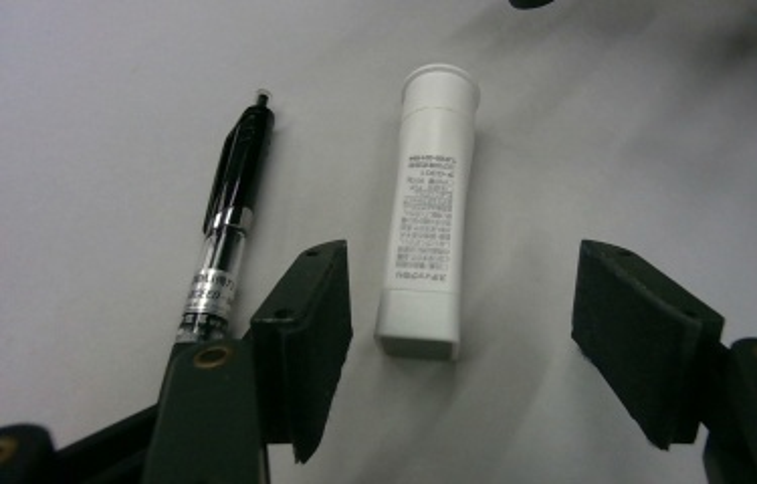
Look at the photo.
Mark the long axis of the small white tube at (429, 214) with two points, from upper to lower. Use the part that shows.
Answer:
(445, 65) and (413, 357)
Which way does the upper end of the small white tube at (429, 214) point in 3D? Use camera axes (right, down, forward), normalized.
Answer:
(0.15, -0.88, 0.46)
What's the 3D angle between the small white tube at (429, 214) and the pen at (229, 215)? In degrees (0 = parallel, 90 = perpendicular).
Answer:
8°
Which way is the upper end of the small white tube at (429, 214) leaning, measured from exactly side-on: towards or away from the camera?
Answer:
away
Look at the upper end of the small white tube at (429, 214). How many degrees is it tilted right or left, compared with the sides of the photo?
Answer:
6° right
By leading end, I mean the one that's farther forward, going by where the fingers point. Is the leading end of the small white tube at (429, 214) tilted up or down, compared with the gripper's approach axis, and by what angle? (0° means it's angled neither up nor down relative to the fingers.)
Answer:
44° up
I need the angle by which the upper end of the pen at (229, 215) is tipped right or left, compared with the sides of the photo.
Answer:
13° right
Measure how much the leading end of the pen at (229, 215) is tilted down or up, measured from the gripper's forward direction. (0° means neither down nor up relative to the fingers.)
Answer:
41° up
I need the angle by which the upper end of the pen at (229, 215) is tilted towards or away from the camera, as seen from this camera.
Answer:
35° away
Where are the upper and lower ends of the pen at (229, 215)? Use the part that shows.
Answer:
(260, 89) and (199, 344)
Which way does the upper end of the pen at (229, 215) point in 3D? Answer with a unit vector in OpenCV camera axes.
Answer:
(0.02, -0.85, 0.52)
